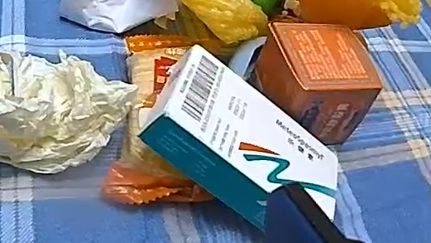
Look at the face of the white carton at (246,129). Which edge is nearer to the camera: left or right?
the left edge
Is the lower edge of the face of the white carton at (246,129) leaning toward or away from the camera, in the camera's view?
toward the camera
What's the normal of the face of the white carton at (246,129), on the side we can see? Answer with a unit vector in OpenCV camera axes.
[0.60, -0.51, -0.62]
